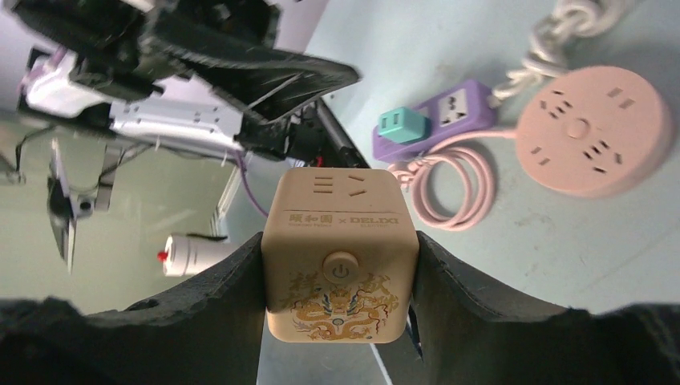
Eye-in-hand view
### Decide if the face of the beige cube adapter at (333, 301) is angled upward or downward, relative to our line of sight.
Downward.

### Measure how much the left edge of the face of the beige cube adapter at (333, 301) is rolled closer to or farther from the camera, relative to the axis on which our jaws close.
Closer to the camera by 3°.

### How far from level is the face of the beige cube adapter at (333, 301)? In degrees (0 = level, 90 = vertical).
64°.

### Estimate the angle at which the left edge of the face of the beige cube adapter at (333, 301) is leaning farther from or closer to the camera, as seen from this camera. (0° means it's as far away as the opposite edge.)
Closer to the camera by 2°.

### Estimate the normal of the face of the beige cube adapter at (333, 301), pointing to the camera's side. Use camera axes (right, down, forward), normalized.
[0.04, 0.38, -0.92]

